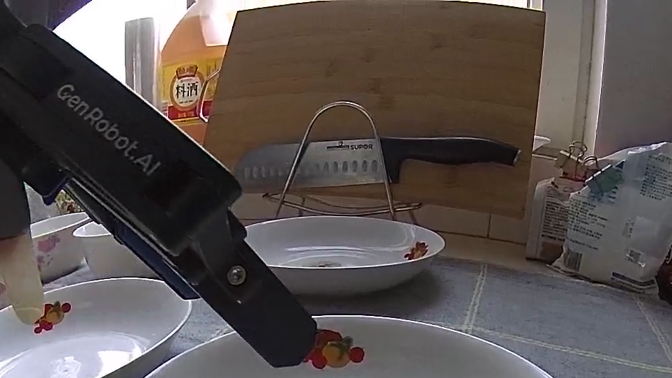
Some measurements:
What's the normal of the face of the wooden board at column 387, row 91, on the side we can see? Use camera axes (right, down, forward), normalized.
x=-0.31, y=-0.26, z=-0.92
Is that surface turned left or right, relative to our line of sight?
Left
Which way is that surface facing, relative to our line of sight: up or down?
Up
